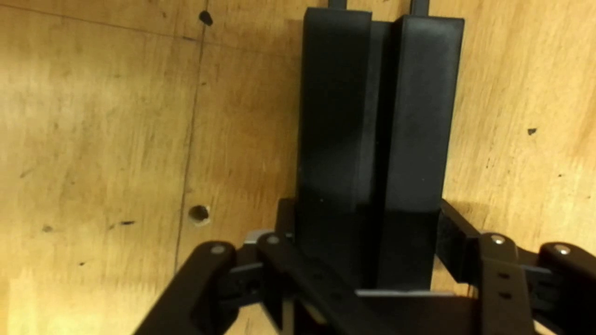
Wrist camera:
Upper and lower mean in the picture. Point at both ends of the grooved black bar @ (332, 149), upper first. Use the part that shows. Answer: (339, 7) and (326, 283)
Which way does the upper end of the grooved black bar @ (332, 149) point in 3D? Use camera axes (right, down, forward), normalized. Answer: [0.02, -0.98, -0.20]
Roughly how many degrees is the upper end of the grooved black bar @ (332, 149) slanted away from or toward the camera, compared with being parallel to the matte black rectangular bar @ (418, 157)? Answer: 0 deg
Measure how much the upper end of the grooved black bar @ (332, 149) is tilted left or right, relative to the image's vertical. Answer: right by 3 deg
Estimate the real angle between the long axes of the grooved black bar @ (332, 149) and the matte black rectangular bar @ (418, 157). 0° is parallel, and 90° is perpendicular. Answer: 0 deg
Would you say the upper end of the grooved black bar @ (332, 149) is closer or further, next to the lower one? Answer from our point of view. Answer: closer
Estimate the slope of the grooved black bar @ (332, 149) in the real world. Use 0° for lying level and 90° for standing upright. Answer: 3 deg
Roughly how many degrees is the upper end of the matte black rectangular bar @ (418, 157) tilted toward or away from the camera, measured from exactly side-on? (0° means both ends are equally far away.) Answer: toward the camera by 11 deg
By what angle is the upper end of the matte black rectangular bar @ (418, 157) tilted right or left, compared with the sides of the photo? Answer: right by 6 deg
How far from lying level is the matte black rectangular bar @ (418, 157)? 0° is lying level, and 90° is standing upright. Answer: 4 deg
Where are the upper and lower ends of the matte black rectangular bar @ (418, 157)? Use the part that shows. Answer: (432, 14) and (404, 292)
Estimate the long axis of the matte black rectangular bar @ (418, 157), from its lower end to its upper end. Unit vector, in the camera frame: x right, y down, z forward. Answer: [0.03, -0.98, -0.21]
